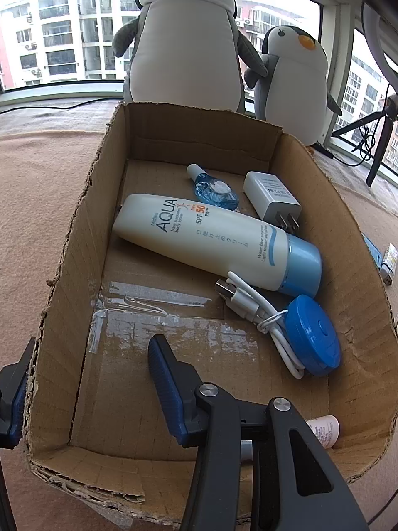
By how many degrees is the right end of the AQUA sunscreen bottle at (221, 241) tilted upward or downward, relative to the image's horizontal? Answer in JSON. {"direction": "down", "degrees": 18}
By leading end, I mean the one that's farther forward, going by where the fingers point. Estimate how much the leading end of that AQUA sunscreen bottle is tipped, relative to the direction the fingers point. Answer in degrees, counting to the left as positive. 65
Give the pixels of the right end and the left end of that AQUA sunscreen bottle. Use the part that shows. (321, 279) and (116, 212)
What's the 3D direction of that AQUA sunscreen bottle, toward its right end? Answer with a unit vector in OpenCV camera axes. x=0.95, y=0.30, z=0.03
